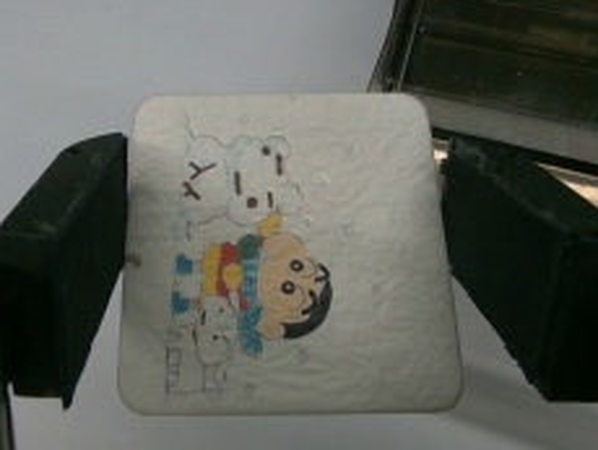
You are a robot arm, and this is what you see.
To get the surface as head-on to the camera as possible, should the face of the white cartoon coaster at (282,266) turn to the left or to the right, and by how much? Turn it to the left by 3 deg.
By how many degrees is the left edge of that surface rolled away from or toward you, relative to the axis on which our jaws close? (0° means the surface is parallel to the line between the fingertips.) Away from me by 2 deg.
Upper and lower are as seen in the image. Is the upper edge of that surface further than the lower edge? Yes.
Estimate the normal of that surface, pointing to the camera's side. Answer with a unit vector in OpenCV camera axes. (0.07, -0.22, -0.97)
